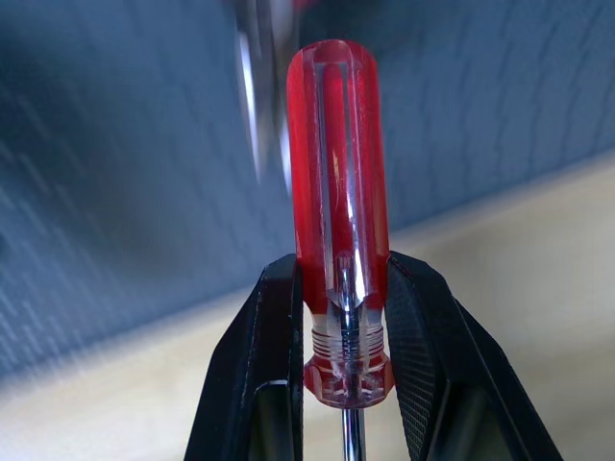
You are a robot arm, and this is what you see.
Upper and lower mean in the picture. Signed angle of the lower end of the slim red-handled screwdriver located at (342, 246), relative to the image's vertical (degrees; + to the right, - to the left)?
4

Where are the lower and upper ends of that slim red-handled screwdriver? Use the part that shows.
(355, 460) and (328, 40)

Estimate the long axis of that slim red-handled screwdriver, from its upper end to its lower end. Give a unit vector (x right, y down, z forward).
x=0.07, y=1.00, z=0.05

